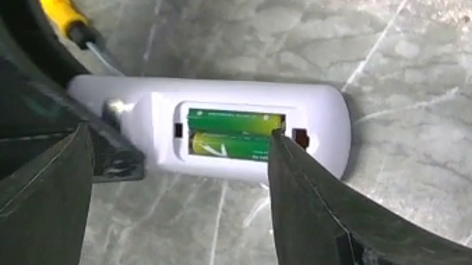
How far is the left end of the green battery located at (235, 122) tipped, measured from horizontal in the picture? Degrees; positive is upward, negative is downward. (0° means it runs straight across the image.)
4

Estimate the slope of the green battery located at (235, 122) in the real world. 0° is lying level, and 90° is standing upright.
21°.

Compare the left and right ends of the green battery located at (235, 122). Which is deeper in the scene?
The left end.

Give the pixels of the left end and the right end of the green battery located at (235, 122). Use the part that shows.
(187, 118) and (284, 125)

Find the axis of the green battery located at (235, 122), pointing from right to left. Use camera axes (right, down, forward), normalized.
[-0.96, -0.07, 0.28]

